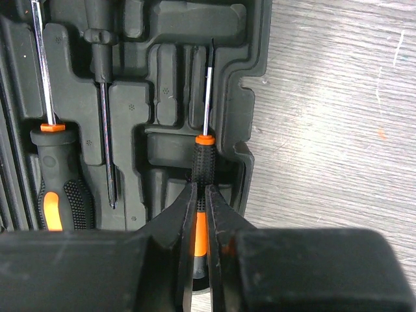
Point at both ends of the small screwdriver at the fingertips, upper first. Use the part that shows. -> (210, 41) and (198, 278)
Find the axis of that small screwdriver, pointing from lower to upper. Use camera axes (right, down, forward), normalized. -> [0.05, -0.98, -0.18]
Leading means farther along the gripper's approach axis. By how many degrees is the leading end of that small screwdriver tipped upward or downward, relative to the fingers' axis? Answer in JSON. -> {"direction": "up", "degrees": 51}
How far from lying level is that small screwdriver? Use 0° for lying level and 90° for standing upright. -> 9°
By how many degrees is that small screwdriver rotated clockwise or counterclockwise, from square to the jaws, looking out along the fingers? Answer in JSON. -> {"direction": "CW", "degrees": 4}
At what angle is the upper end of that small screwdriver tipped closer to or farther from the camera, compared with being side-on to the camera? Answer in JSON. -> {"direction": "closer", "degrees": 14}
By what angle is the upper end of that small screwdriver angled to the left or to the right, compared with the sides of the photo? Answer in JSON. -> {"direction": "right", "degrees": 3}
